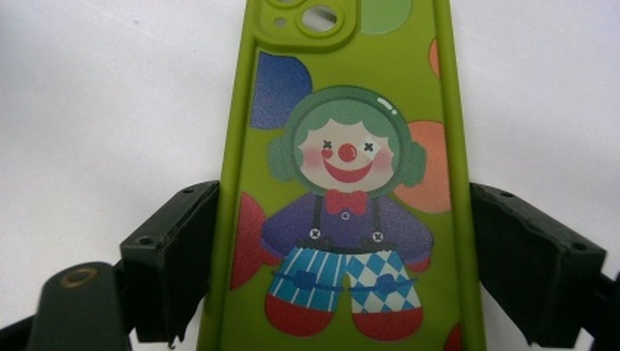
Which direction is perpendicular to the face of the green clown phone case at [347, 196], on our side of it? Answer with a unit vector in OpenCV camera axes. (-0.04, -0.27, -0.96)
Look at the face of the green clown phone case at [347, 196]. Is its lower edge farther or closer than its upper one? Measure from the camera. closer
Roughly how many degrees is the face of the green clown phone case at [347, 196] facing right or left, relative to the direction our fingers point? left by 3°
